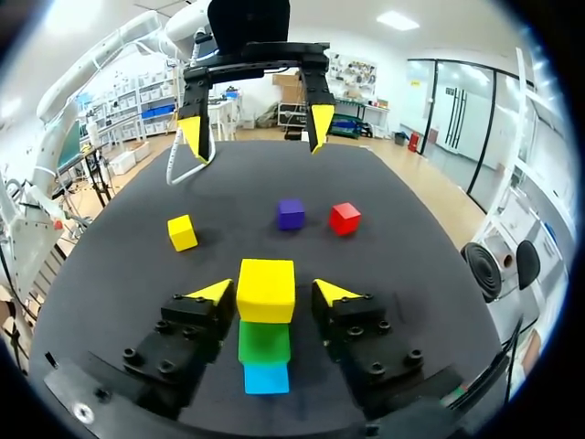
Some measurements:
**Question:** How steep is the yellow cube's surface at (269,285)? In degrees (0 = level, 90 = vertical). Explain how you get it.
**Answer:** Normal (right, down, forward): [0.09, -0.77, -0.64]
Up: [0.08, -0.77, -0.64]
Result: 0°.

